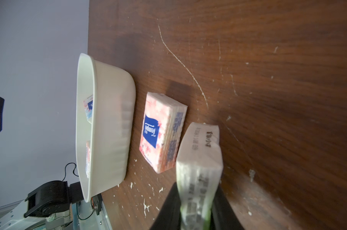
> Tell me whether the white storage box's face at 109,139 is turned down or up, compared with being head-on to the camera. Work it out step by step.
Normal (right, down, forward): (0.73, 0.35, -0.58)
Result: Down
